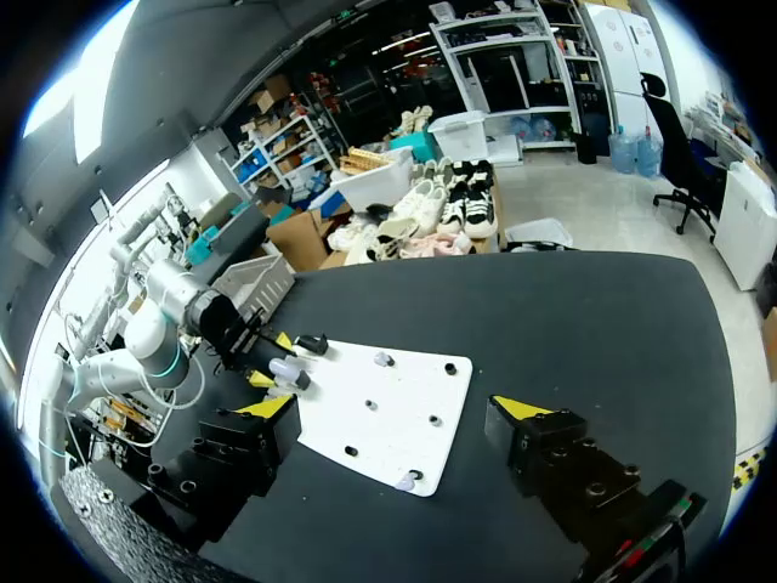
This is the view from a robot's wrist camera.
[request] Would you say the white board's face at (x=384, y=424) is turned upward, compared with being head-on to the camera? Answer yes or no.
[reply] yes
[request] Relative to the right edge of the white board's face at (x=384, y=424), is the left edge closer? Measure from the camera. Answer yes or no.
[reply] no
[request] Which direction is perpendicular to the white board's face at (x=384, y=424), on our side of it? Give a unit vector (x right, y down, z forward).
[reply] [-0.41, -0.66, -0.63]
